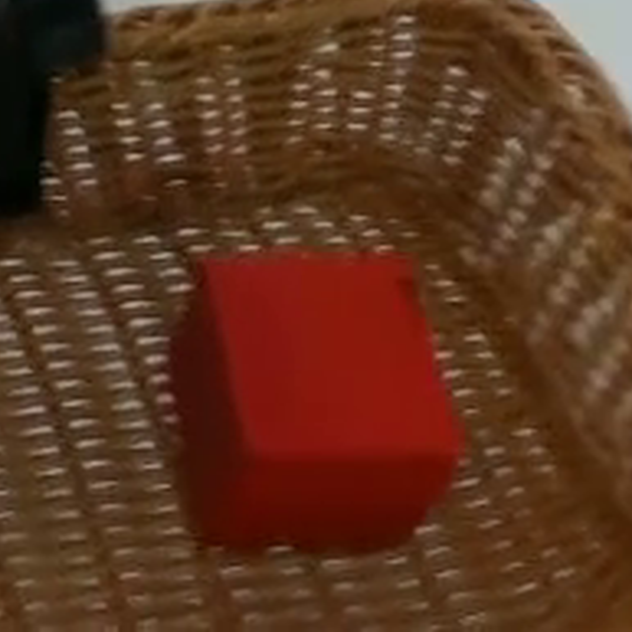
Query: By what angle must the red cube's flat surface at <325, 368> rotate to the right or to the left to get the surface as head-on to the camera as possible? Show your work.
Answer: Normal (right, down, forward): [0.24, -0.54, -0.81]
Result: Turn it left by 17 degrees
